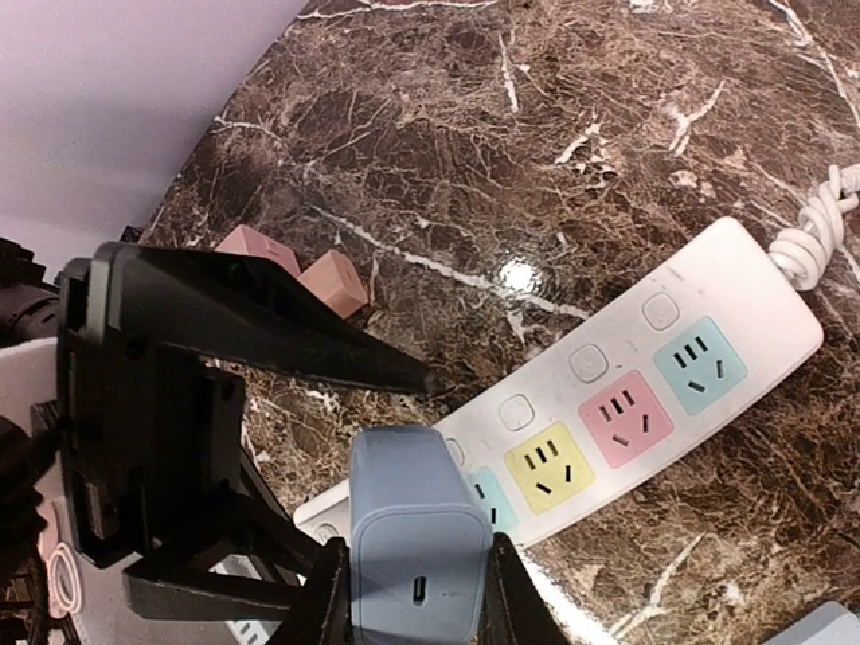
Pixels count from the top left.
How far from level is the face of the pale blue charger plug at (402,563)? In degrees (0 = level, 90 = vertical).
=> 40 degrees.
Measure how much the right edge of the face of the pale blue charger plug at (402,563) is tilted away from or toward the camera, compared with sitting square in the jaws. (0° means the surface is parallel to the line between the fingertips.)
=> 7 degrees away.
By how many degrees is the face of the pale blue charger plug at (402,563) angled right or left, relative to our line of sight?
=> 6 degrees right.
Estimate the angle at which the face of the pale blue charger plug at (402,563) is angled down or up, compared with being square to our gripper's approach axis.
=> 19 degrees up.
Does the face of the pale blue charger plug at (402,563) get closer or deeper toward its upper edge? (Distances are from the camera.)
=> Closer.
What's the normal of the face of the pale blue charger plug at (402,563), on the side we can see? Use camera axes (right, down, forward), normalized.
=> (0.14, 0.11, -0.98)
